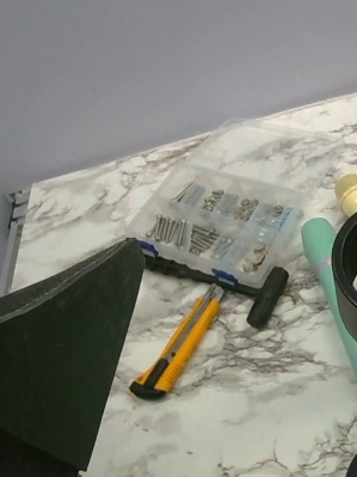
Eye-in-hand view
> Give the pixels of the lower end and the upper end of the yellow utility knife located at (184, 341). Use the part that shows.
(145, 401) and (219, 286)
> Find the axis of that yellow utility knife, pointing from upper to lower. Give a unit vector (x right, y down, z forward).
(-0.55, 0.74, -0.39)
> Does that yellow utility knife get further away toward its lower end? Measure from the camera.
no
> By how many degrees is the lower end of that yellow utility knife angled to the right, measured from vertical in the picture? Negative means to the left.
-33
